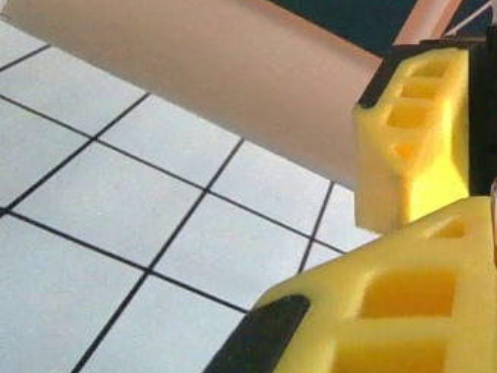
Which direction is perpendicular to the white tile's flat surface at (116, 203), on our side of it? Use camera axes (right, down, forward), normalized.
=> x=0.35, y=-0.72, z=-0.59
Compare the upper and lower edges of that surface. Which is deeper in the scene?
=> the upper edge
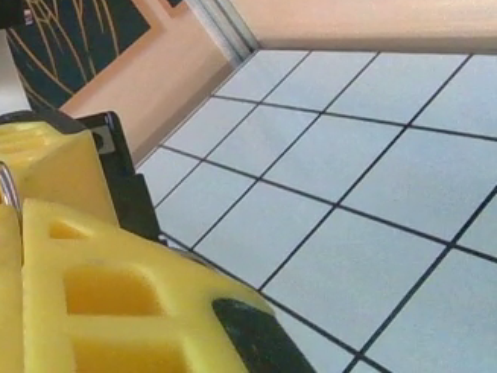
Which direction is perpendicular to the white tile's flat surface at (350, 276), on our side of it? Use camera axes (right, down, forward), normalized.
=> x=-0.48, y=-0.69, z=-0.53
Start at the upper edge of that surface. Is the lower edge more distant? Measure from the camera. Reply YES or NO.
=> NO
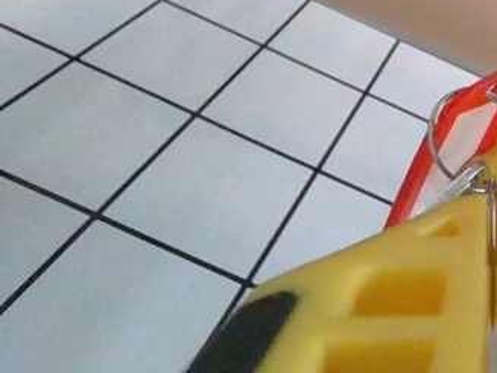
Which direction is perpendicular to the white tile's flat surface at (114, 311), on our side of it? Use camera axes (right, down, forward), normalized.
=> x=0.13, y=-0.61, z=-0.79
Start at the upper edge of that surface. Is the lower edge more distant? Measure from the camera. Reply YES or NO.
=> NO
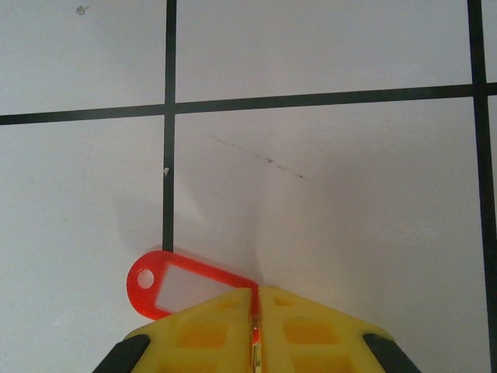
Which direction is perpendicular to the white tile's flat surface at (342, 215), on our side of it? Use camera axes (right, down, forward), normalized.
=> x=-0.16, y=-0.09, z=-0.98
